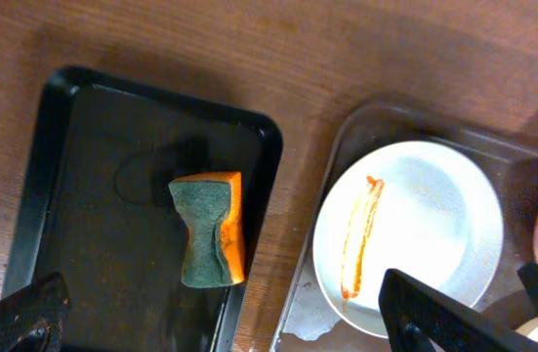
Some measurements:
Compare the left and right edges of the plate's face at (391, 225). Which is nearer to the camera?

The left edge.

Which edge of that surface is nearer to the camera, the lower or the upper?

The upper edge.

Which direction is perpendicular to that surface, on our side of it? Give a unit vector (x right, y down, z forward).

x=0.22, y=0.10, z=-0.97

